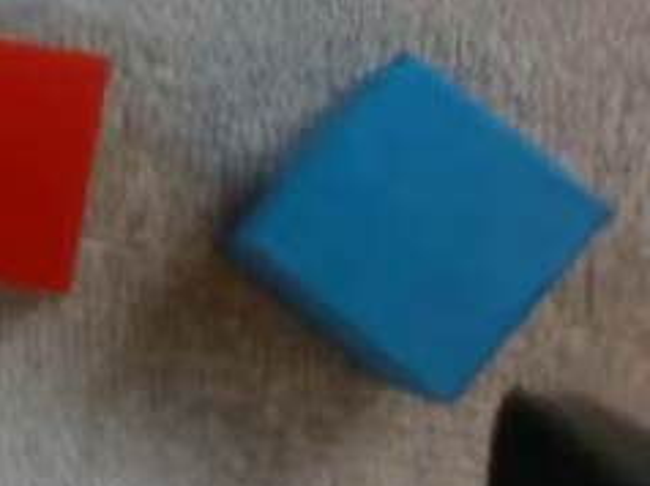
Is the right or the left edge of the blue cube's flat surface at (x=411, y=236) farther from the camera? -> the right edge
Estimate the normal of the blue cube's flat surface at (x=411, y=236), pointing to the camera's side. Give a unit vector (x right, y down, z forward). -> x=0.17, y=-0.01, z=-0.99
